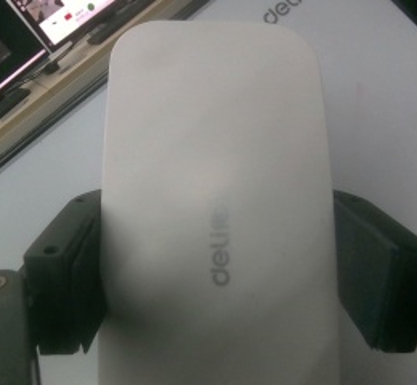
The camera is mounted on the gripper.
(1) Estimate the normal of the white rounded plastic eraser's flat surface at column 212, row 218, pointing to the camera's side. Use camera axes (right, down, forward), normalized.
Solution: (0.09, -0.20, -0.98)
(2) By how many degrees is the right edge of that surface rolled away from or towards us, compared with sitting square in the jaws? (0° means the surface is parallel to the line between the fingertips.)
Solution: Away from us by 1 deg
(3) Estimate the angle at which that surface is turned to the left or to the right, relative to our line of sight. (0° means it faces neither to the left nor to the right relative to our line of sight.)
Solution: To the right by 6 deg
